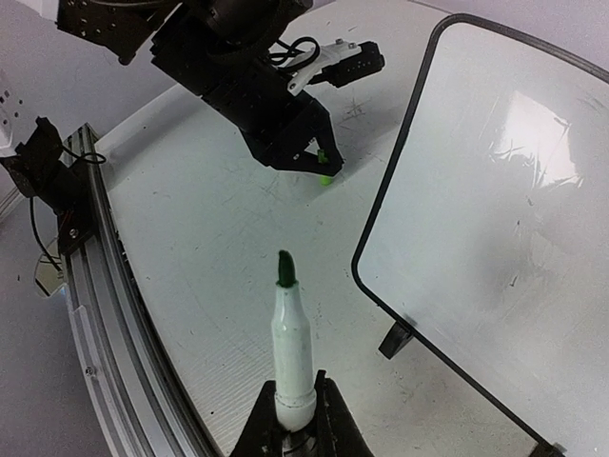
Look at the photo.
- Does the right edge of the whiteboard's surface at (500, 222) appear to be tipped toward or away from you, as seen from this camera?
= Toward me.
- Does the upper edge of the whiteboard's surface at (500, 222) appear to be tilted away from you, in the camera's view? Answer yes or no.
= No.
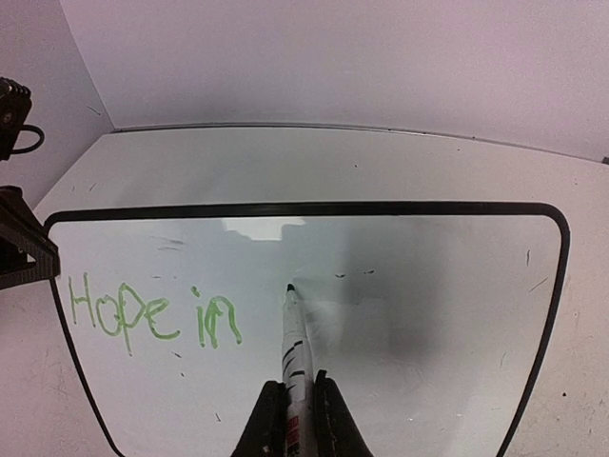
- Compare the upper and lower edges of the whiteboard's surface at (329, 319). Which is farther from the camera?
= The lower edge.
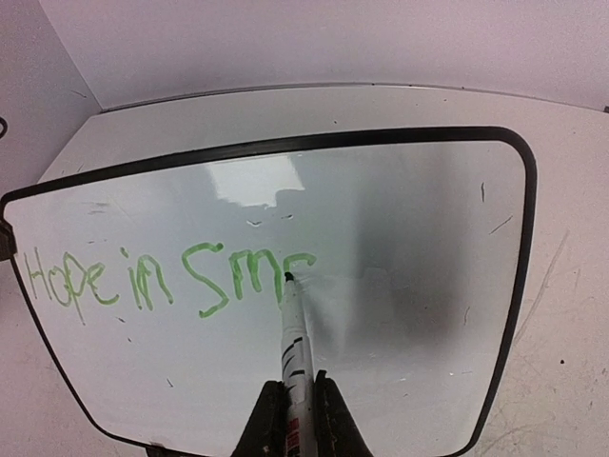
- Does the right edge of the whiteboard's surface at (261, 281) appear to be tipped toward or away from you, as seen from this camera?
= Toward me.
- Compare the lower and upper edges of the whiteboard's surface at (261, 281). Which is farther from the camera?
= The lower edge.
